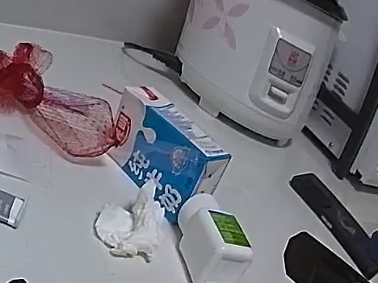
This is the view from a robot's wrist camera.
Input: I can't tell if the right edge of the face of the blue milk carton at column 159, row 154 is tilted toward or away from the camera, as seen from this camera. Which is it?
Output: toward
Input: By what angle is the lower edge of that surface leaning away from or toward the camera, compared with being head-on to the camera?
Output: away by 3 deg
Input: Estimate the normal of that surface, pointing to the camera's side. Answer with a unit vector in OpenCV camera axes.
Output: x=-0.58, y=0.03, z=-0.81
